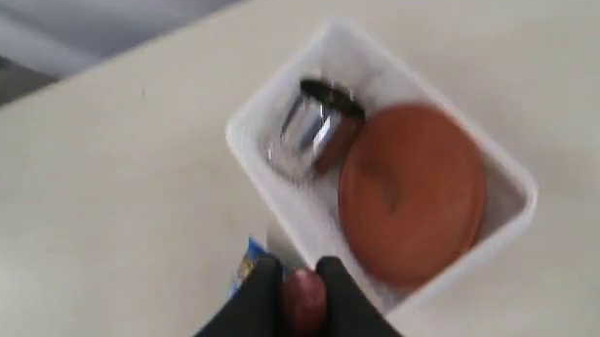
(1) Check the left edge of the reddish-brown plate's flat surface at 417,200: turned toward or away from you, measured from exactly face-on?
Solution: away from me
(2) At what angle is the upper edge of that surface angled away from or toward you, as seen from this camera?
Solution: away from me by 6 deg
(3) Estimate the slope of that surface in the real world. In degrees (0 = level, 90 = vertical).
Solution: 14 deg
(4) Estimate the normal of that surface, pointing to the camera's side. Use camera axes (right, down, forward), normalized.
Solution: x=-0.70, y=-0.14, z=-0.70
